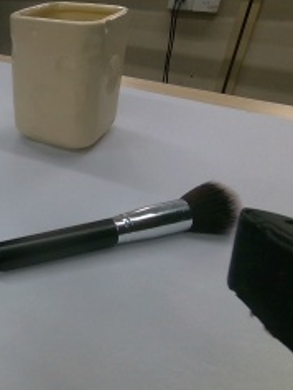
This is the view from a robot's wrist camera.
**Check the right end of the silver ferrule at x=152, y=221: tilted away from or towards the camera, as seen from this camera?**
Away.

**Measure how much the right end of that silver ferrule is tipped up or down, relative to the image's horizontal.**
Up by 15°.

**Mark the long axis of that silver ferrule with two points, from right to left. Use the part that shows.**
x=190, y=211 and x=116, y=231

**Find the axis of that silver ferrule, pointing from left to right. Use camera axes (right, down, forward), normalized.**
x=0.86, y=-0.23, z=0.45

